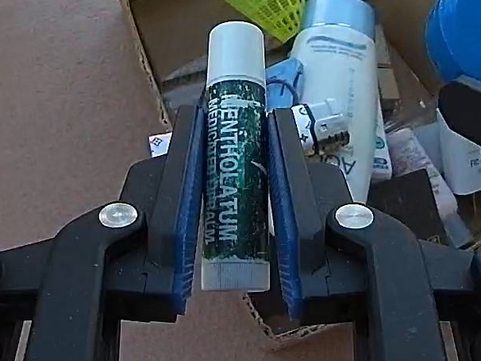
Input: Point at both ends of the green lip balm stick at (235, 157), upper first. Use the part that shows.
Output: (236, 21) and (233, 291)
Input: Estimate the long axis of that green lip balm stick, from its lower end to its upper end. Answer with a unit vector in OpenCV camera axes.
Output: [0.01, -0.95, 0.33]
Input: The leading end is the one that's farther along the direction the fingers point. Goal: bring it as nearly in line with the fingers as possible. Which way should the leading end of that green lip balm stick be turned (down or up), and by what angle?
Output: turn it down by 33 degrees
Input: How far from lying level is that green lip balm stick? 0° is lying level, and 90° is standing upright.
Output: 5 degrees
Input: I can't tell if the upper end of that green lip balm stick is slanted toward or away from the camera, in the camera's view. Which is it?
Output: away from the camera
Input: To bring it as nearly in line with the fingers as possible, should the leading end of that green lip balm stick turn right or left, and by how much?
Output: turn it left by 1 degree
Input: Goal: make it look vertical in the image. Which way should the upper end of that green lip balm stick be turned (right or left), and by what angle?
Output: turn it left by 1 degree
